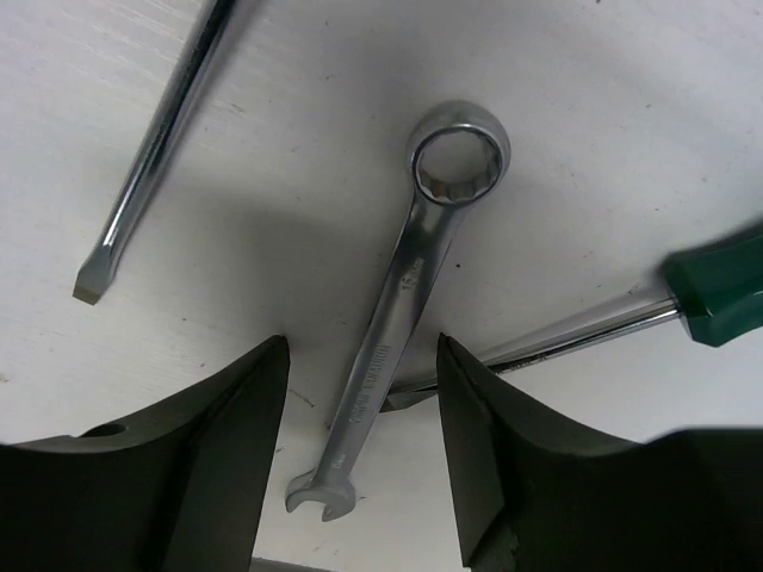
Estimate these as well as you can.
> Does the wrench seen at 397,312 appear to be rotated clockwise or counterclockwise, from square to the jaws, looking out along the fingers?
Clockwise.
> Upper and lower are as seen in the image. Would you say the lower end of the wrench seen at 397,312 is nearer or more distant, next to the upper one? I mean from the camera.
More distant.
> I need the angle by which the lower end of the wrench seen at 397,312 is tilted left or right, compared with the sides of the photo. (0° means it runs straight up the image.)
22 degrees left.
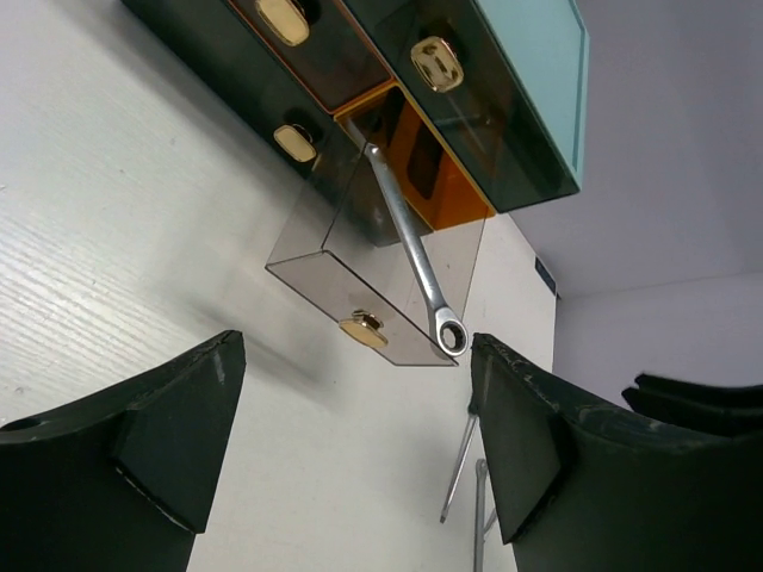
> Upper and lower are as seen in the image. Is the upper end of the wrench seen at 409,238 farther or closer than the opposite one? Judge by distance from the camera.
Farther.
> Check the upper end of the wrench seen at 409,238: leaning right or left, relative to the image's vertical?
Left.
